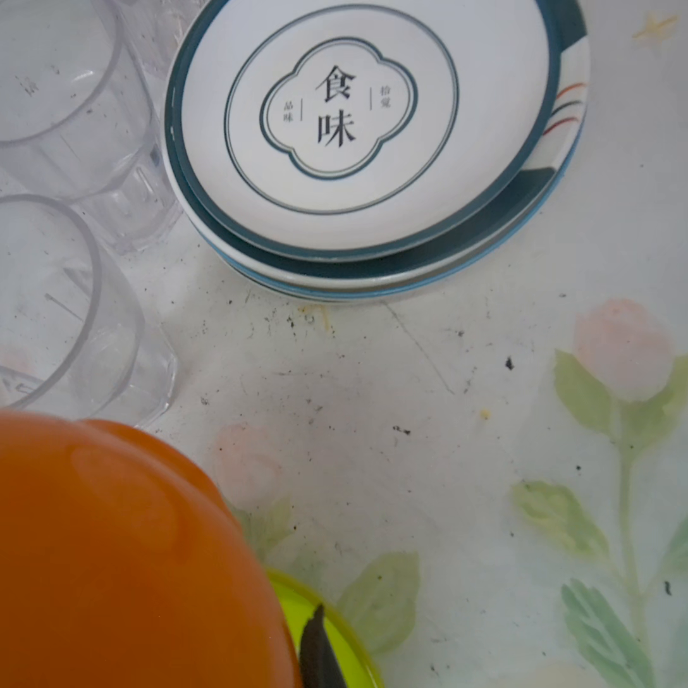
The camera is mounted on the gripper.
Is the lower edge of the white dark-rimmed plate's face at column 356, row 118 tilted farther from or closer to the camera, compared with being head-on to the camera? Closer.
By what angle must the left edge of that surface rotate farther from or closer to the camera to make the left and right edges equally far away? Turn it closer to the camera by 5 degrees.
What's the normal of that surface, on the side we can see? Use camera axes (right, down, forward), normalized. x=-0.06, y=-0.33, z=-0.94
